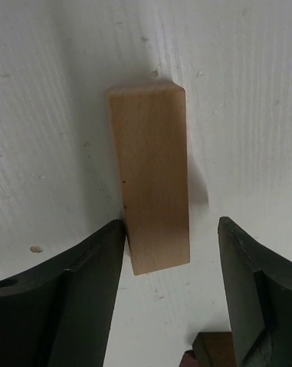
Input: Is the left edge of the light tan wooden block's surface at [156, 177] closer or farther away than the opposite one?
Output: closer
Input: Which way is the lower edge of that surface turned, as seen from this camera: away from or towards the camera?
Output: away
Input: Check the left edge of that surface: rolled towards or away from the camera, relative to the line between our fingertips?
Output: towards
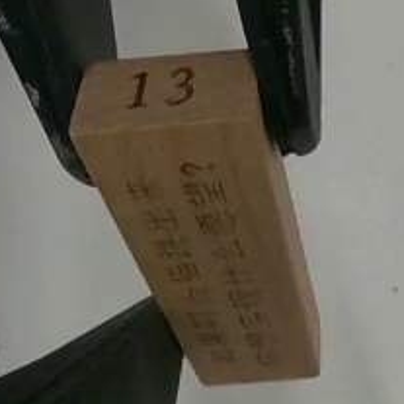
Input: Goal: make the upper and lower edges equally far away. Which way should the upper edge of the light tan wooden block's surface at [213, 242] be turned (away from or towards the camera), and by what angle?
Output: turn it 47° away from the camera
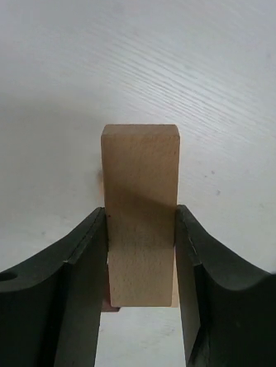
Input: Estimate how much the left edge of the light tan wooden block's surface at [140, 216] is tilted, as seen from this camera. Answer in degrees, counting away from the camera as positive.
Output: 1
